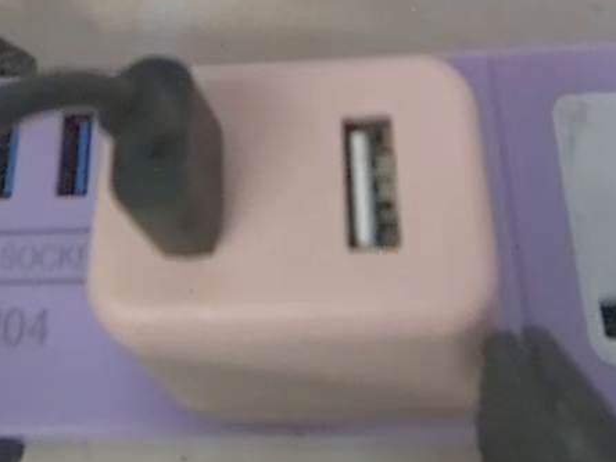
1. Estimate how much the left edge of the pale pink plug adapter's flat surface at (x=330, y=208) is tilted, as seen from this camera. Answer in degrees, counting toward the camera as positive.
-6
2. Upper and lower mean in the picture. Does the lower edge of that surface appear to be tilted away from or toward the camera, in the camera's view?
toward
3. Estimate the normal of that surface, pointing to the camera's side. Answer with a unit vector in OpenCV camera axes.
(-0.11, -0.23, -0.97)
